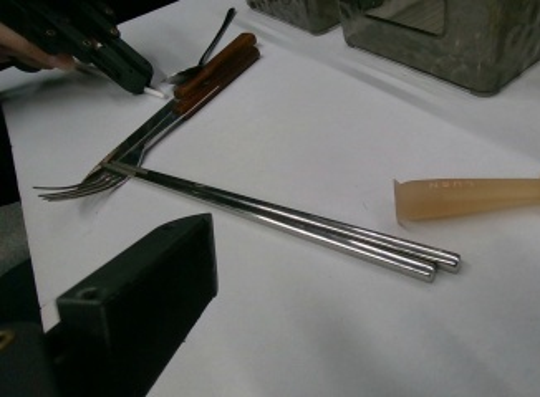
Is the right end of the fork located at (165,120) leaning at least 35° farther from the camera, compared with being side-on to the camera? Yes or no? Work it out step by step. Ends: right (256,40); left (63,211)
Axis, left to right (right, down, forward): [0.57, -0.74, 0.36]
Result: No
